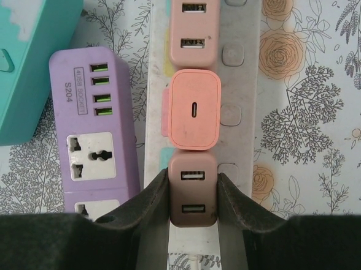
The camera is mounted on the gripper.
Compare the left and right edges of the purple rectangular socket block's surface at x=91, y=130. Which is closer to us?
right
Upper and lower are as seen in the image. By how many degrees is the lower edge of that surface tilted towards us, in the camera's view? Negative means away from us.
1
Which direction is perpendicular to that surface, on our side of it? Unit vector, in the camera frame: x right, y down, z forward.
(-0.09, 0.01, -1.00)
